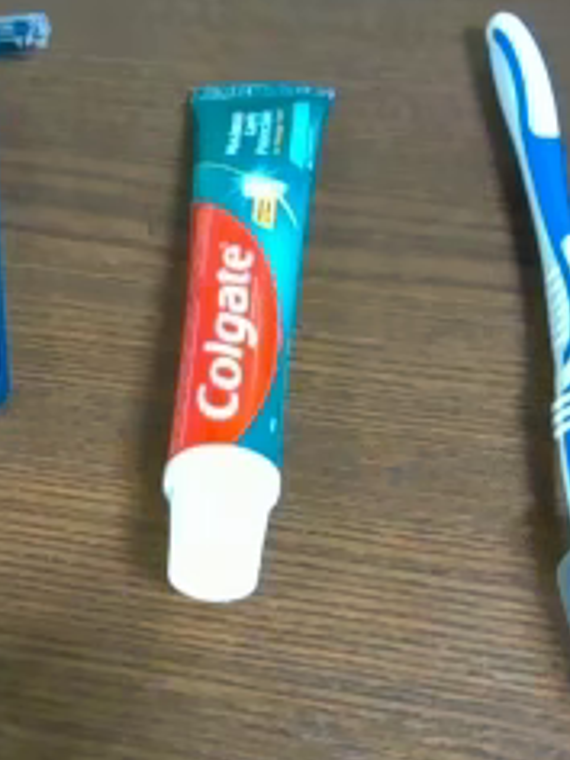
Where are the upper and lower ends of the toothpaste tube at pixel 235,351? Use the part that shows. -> 267,83 and 205,600
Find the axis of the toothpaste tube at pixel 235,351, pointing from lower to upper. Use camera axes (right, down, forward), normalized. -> x=0.05, y=-0.76, z=0.65
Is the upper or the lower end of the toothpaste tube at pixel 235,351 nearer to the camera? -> Lower
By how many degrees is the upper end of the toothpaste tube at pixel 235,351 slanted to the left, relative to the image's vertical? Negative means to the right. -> -7
